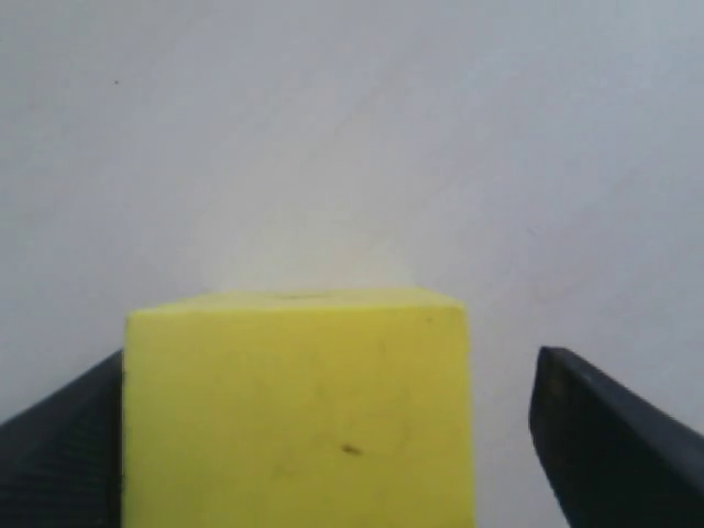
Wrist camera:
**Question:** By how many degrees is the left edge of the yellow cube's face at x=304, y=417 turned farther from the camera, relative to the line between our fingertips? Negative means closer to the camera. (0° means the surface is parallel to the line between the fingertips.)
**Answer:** -3

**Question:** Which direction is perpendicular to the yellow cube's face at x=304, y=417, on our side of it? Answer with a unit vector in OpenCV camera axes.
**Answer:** (0.06, -0.01, -1.00)

